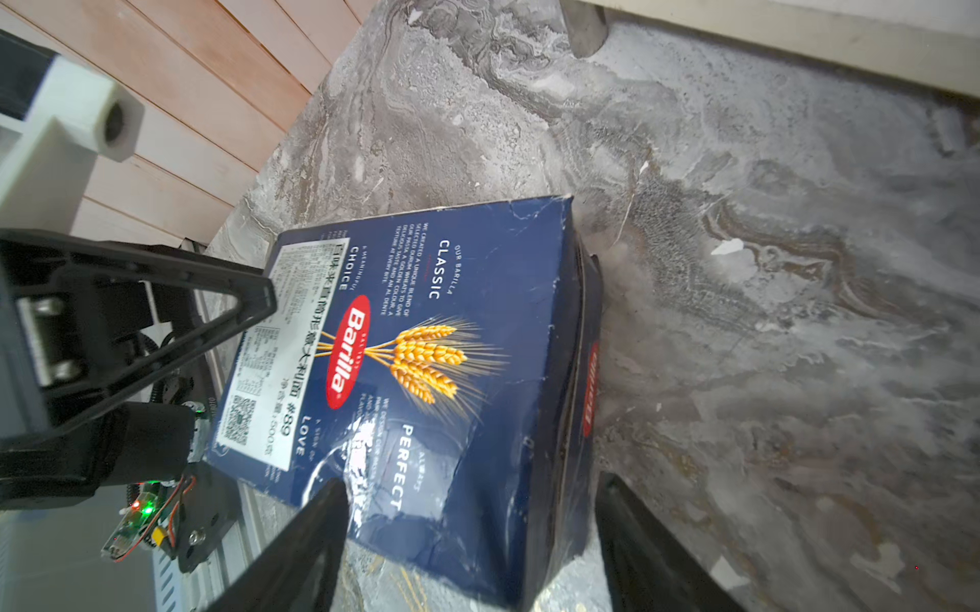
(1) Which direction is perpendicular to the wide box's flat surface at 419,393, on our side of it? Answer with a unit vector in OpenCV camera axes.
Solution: [-0.40, -0.33, -0.86]
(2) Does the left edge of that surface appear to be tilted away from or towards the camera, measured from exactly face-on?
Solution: Away.
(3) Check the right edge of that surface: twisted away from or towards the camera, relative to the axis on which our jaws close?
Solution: Towards.
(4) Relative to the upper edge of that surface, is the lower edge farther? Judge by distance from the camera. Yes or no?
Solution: No.
